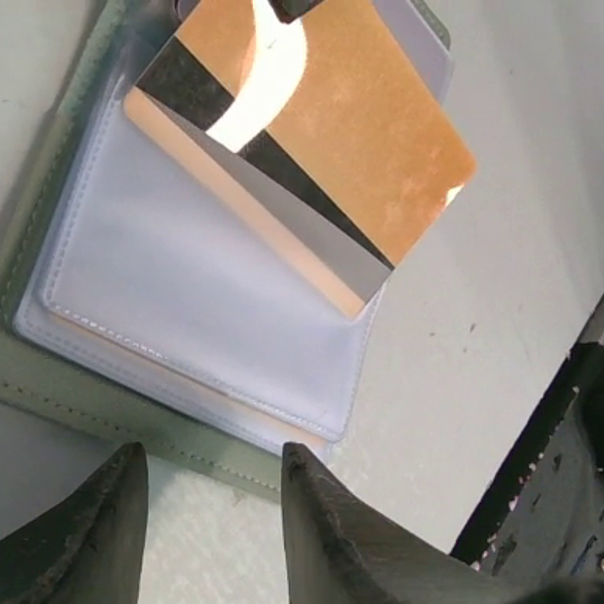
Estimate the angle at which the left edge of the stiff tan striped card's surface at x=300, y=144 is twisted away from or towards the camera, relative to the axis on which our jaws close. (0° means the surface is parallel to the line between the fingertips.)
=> Towards by 23 deg.
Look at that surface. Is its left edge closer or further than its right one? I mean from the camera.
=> Closer.
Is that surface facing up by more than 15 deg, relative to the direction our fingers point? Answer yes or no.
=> Yes.
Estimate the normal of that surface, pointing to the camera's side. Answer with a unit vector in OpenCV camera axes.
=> [0.49, 0.27, -0.83]
